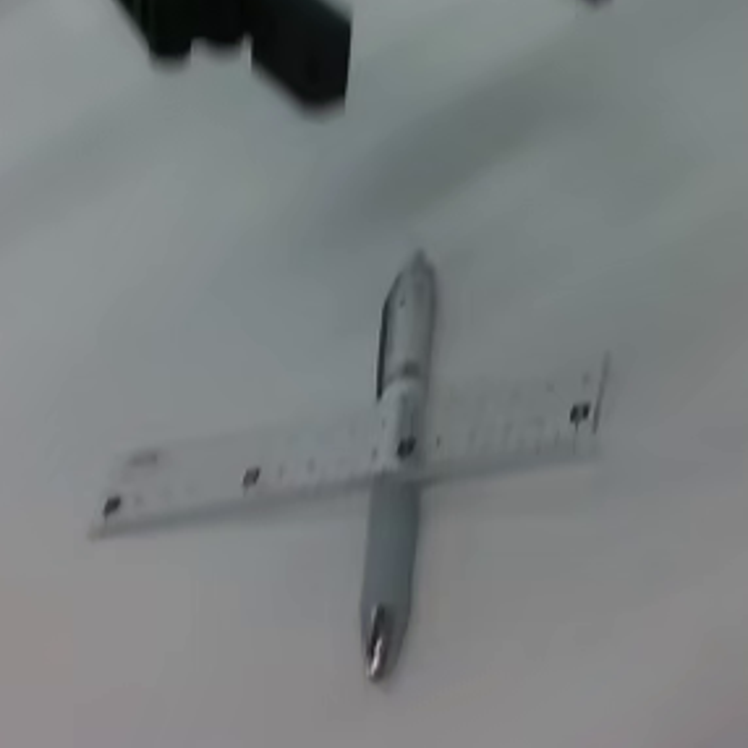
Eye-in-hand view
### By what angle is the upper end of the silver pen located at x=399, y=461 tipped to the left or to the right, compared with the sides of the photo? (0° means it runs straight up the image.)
4° to the right.

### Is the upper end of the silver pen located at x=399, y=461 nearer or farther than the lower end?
Farther.

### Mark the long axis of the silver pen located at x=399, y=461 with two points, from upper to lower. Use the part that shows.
x=415, y=254 and x=381, y=682

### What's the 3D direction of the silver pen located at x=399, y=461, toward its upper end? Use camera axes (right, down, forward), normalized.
[0.07, -0.74, 0.67]

